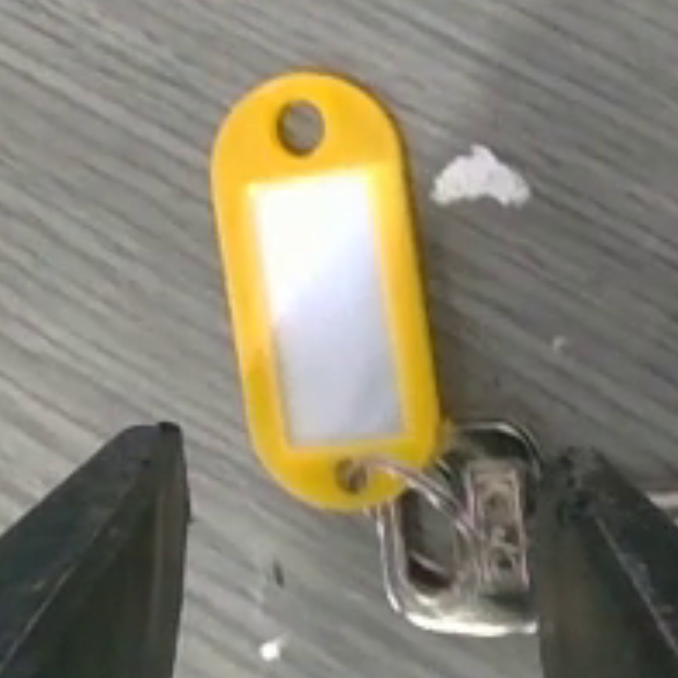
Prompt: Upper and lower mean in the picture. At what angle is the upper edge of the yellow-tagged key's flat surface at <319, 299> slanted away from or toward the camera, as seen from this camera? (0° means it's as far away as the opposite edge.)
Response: toward the camera by 7°

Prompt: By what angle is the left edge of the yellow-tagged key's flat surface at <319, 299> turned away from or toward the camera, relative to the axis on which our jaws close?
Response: away from the camera by 15°

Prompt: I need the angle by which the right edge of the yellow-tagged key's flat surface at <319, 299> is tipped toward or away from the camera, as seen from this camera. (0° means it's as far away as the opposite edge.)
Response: toward the camera by 17°

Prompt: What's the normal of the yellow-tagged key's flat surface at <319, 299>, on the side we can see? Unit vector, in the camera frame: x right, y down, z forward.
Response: x=-0.28, y=0.14, z=-0.95

